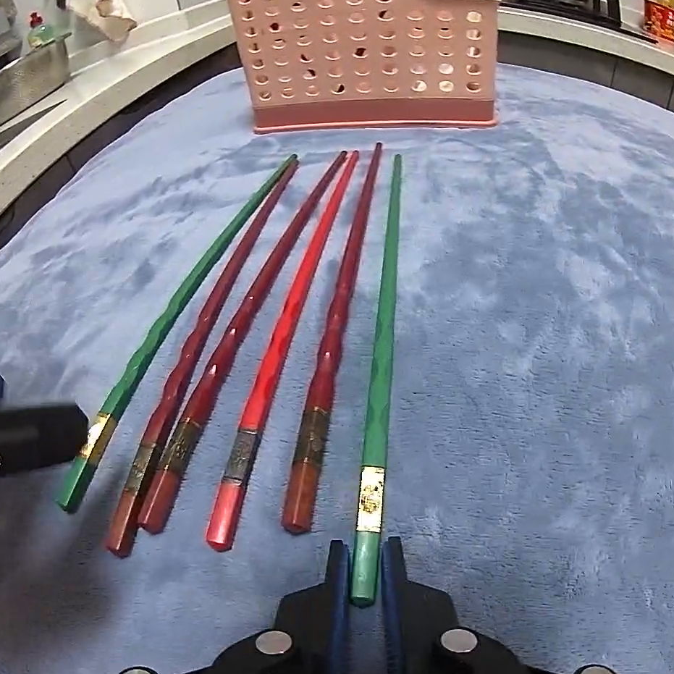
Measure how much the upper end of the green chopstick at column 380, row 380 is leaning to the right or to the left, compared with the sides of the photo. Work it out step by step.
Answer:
Ends: upper column 398, row 155; lower column 362, row 607
Result: 5° right
